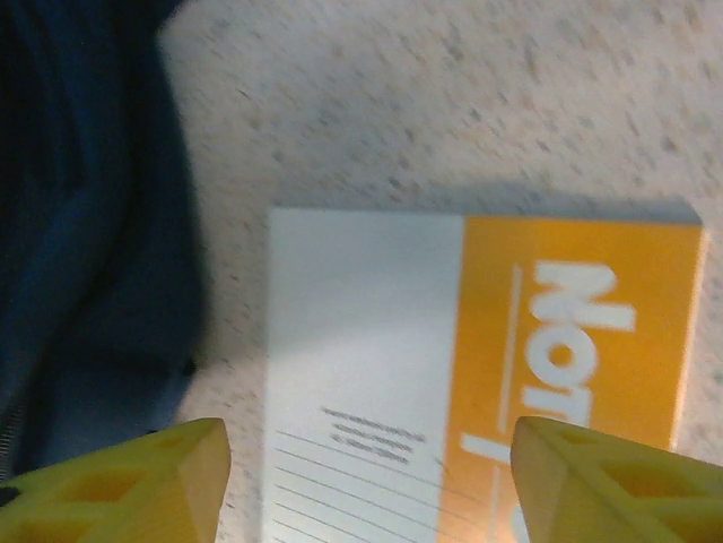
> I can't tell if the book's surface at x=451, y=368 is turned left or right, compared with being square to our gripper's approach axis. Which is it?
left
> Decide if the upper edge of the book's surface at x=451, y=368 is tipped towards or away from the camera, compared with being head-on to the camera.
towards
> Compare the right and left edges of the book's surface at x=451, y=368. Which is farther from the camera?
left
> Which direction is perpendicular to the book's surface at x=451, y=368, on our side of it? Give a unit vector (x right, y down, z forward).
[-0.48, 0.07, -0.87]
